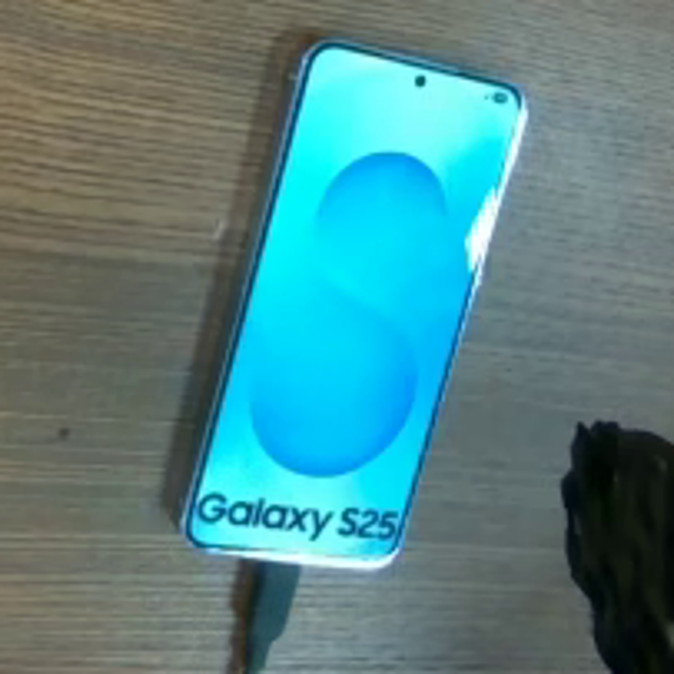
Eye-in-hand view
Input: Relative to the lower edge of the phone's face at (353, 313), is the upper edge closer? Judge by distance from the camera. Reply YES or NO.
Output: YES
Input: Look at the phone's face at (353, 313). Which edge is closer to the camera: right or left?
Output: the left edge
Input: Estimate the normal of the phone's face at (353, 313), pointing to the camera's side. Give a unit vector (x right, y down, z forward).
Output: (0.43, 0.35, -0.83)
